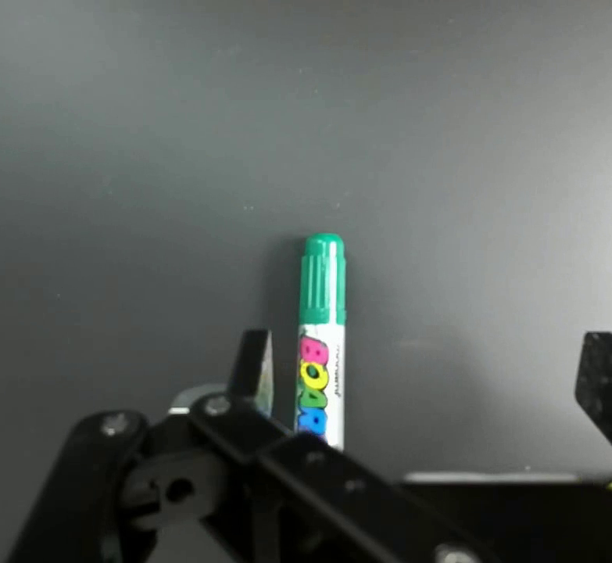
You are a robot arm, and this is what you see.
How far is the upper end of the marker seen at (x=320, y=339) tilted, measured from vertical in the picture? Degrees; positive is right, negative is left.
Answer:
1
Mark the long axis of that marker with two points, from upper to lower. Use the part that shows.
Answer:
(x=321, y=233) and (x=320, y=448)
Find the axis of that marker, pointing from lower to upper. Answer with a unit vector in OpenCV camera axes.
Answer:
(0.01, -0.99, 0.11)
